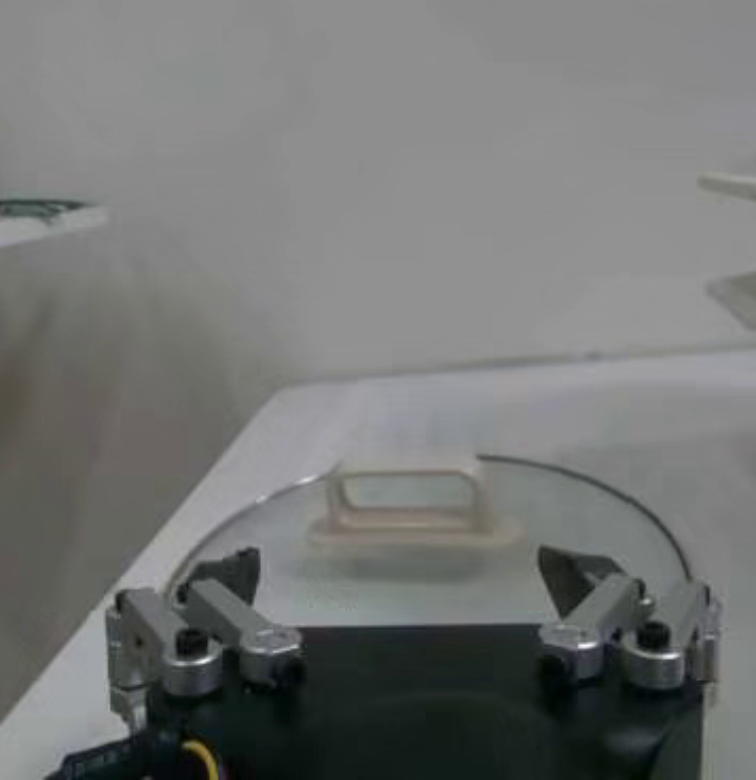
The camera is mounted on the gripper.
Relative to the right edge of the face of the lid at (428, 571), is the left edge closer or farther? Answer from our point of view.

Farther

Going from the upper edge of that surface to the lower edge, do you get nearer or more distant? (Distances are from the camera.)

Nearer

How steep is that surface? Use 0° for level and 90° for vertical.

1 degree

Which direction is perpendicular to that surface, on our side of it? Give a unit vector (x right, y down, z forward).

(-0.13, -0.94, -0.33)

